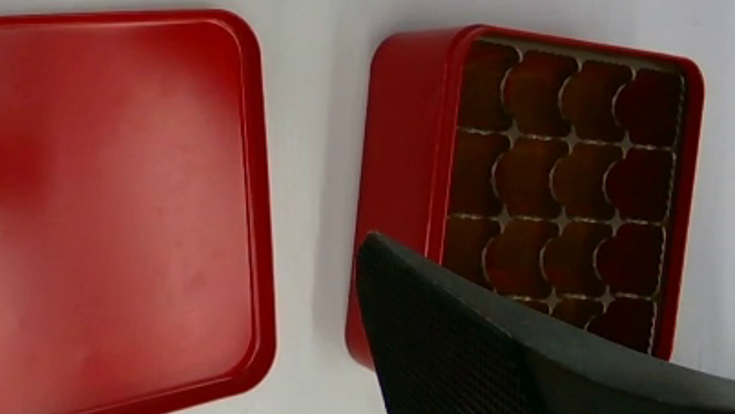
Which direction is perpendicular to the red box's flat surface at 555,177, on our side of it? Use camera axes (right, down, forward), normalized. [0.60, 0.15, -0.79]
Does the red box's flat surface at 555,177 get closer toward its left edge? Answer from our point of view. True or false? true
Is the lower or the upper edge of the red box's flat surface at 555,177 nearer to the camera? the upper edge
